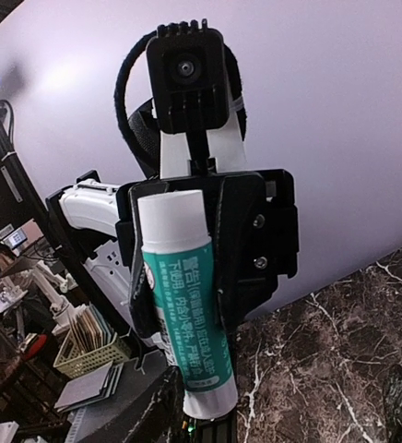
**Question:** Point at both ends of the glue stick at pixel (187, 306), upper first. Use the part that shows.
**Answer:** (164, 193) and (218, 417)

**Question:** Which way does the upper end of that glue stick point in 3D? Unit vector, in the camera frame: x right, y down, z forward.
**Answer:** [-0.16, -0.98, -0.14]

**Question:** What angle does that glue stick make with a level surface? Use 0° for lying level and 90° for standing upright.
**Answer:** 68°

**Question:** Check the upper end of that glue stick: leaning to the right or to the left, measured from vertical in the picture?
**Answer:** left

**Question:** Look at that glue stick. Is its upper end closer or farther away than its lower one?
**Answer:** closer

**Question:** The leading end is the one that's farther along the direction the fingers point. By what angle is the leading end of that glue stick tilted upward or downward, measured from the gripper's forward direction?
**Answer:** up by 75°

